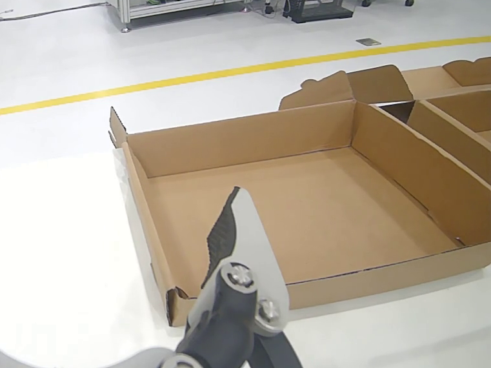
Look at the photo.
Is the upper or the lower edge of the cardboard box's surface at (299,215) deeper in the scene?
Upper
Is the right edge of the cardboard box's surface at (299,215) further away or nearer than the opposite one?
Further away
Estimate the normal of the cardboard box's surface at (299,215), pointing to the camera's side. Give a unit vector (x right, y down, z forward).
(0.17, -0.74, -0.65)
